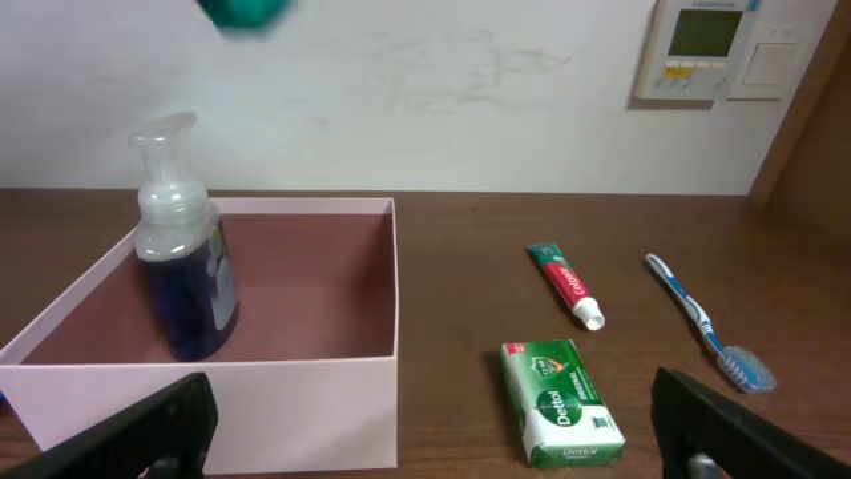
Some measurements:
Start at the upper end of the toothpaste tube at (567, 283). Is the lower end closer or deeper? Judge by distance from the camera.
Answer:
closer
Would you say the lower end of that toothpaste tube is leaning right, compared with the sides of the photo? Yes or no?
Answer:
yes
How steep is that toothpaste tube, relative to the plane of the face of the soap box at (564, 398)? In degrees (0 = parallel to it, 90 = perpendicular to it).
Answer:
3°
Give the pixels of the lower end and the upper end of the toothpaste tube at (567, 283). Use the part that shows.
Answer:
(599, 329) and (537, 240)
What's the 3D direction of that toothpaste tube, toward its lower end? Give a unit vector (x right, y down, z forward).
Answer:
x=0.09, y=0.45, z=-0.89
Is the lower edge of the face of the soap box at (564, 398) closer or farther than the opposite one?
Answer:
closer
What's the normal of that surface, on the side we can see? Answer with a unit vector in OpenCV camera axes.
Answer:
x=0.03, y=-0.87, z=-0.50
